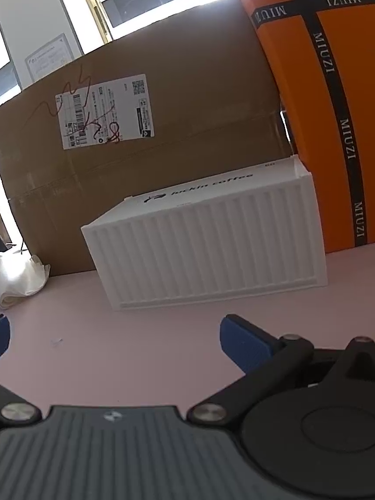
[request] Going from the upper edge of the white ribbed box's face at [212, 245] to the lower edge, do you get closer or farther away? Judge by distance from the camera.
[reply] farther away
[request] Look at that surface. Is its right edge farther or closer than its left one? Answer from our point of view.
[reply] closer
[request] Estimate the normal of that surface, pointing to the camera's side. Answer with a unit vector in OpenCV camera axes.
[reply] (-0.23, 0.39, -0.89)
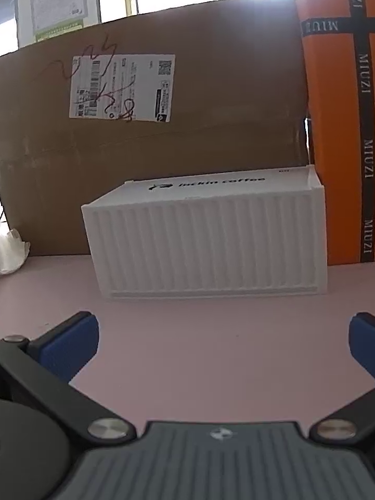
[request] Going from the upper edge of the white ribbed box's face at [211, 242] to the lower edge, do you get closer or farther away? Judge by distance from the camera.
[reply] farther away
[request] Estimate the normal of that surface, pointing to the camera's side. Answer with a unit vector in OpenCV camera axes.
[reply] (-0.23, 0.36, -0.91)
